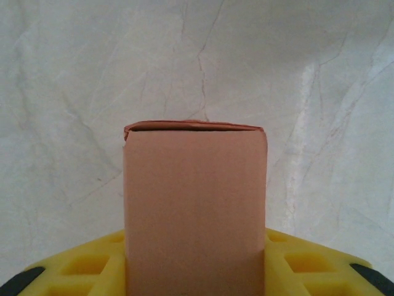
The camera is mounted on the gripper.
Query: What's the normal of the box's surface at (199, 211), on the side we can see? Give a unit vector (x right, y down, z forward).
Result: (0.07, 0.02, -1.00)
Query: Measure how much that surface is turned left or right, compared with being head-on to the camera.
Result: 5 degrees right
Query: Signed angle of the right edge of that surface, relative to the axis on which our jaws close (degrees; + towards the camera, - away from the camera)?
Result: -3
